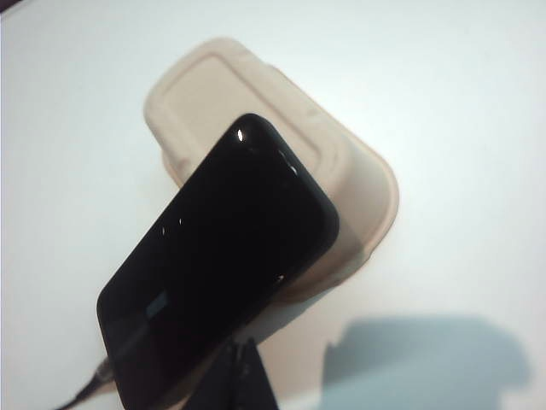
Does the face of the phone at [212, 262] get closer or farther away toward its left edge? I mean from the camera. Farther away.
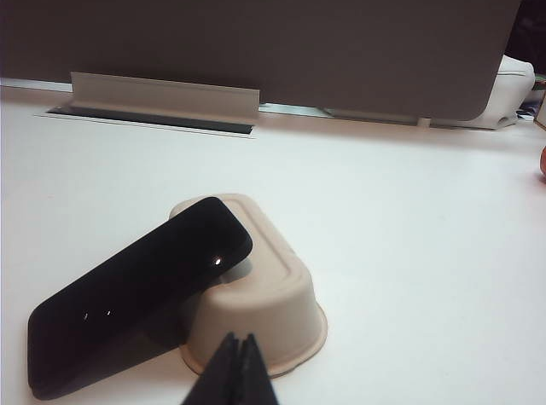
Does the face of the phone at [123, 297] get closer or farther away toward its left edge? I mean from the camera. Farther away.
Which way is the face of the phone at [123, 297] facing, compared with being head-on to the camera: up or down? Up.
